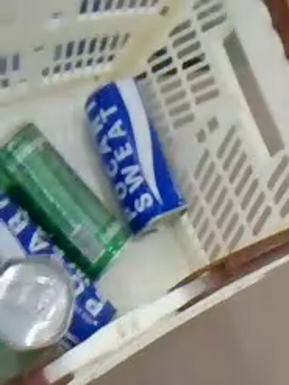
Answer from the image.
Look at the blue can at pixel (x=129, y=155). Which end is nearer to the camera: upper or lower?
Lower
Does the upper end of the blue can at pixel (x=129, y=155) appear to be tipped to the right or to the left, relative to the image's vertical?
Left
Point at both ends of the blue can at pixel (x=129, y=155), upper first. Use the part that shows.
(x=104, y=85) and (x=157, y=224)
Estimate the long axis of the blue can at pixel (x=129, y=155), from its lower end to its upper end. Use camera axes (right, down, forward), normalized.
[-0.41, -0.88, 0.23]
